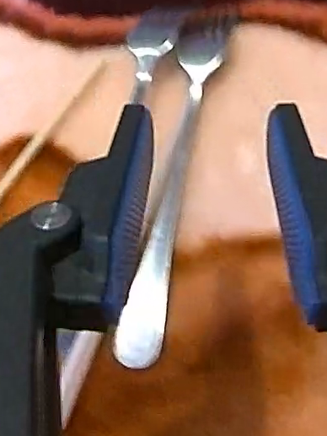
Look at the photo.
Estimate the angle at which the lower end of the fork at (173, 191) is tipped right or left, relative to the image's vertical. Left by 12°.
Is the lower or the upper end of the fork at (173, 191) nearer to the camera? The lower end.
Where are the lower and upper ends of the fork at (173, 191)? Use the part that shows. (134, 368) and (211, 10)
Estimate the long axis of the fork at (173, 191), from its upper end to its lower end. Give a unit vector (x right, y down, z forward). [-0.20, 0.92, -0.34]
